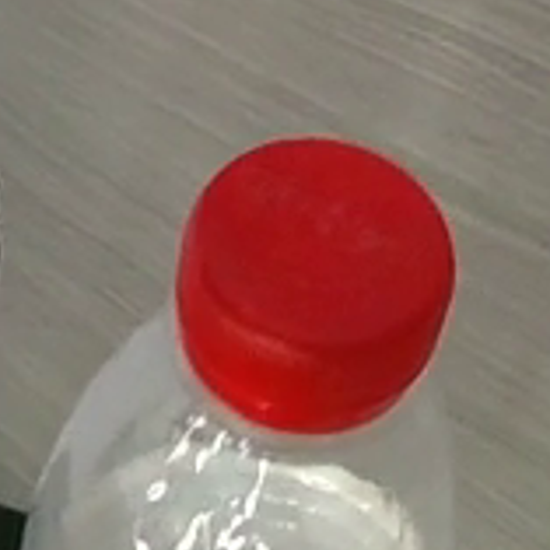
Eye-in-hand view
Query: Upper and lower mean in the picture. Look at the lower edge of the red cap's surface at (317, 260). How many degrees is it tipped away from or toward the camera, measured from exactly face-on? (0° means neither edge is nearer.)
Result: Toward the camera by 29°
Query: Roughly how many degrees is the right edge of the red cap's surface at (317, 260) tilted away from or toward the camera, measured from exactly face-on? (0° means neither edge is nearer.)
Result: Away from the camera by 7°
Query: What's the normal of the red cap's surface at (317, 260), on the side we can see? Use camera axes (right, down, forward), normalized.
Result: [0.08, -0.47, -0.88]
